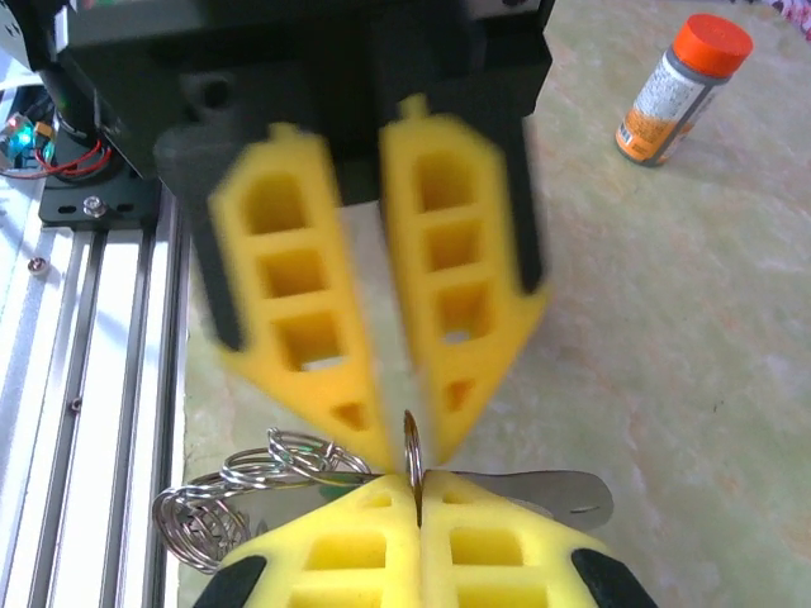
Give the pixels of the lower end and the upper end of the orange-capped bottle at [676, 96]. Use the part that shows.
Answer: [631, 159] and [729, 20]
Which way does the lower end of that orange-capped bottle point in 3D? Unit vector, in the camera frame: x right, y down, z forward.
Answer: [-0.15, 0.52, 0.84]
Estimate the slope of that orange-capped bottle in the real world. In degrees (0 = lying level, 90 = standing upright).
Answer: 89°
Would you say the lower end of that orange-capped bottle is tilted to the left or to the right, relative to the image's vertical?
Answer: Left
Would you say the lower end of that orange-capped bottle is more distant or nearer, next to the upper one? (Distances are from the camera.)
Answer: More distant
